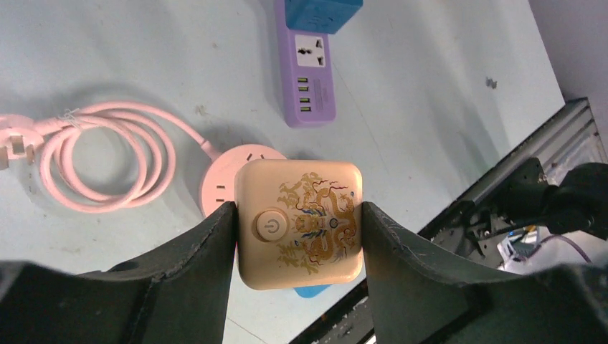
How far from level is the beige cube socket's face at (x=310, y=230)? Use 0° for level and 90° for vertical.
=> 10 degrees
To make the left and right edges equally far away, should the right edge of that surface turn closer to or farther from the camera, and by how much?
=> Turn it closer to the camera by 14 degrees
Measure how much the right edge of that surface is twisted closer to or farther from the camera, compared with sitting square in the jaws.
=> Farther from the camera by 13 degrees
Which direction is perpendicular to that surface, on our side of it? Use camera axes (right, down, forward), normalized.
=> (0.22, -0.06, -0.97)
